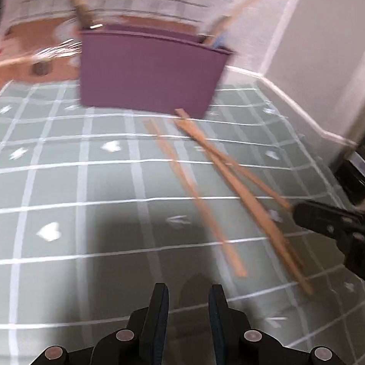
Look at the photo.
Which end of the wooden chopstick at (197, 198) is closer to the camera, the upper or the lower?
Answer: Lower.
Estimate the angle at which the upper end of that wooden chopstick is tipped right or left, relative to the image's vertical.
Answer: Left by 31 degrees.
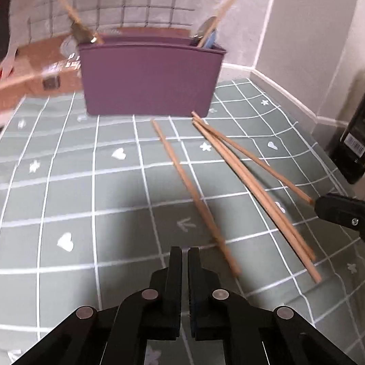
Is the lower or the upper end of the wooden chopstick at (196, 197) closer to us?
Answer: Lower.
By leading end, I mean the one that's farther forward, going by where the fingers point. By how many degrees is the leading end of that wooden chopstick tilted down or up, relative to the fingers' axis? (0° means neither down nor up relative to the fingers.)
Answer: Up by 39 degrees.
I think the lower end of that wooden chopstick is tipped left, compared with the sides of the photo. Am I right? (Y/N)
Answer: N
